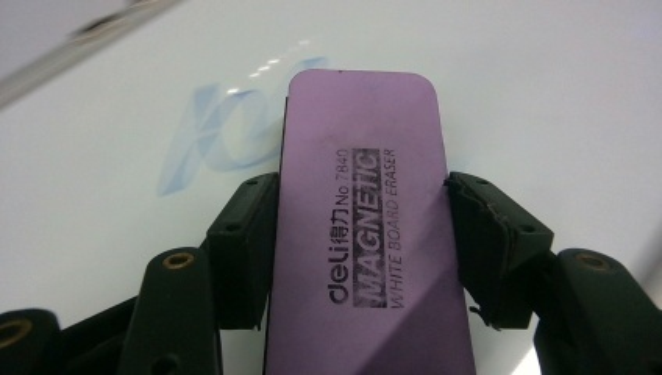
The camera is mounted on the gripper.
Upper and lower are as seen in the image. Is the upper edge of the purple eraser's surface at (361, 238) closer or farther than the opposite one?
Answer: farther
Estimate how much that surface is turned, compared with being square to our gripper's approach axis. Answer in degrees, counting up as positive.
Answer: 42
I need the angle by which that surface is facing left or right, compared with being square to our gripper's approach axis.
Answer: 2° right
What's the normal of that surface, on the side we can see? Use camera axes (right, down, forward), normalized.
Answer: (0.02, -0.42, -0.91)
